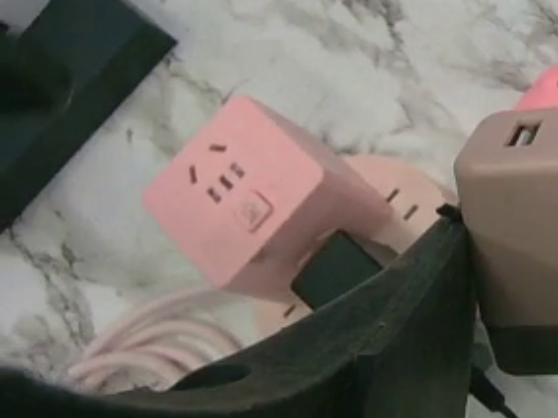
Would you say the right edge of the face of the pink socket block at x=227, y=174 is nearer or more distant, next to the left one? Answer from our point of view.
Nearer.
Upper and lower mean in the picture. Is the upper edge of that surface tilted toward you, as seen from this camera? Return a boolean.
False
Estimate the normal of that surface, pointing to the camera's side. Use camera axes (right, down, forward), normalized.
x=-0.54, y=-0.24, z=-0.81
